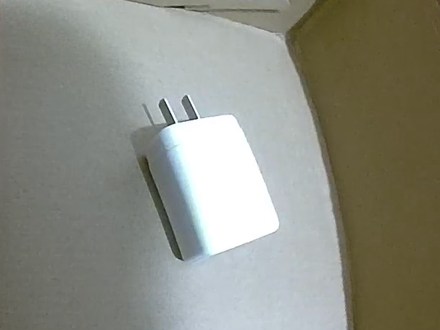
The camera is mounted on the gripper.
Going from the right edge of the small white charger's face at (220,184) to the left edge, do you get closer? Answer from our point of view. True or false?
True.

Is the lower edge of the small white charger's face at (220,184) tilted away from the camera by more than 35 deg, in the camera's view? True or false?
False.

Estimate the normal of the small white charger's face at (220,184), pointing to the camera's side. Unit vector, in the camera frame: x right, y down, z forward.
x=0.52, y=-0.35, z=-0.78

